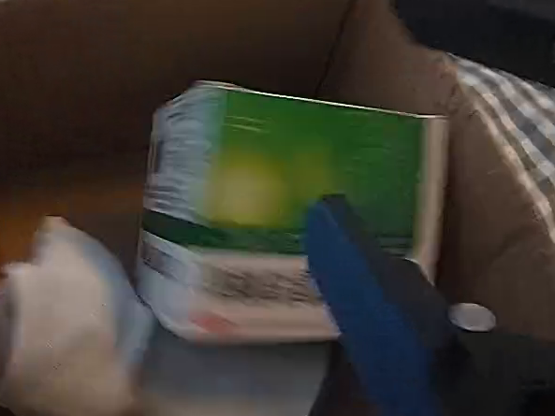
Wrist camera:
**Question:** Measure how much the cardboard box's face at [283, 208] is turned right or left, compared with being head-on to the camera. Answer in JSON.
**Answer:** {"direction": "right", "degrees": 21}

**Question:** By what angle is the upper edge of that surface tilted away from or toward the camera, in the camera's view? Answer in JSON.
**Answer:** {"direction": "toward", "degrees": 4}

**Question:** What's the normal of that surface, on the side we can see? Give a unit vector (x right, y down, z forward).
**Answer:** (0.34, 0.07, -0.94)

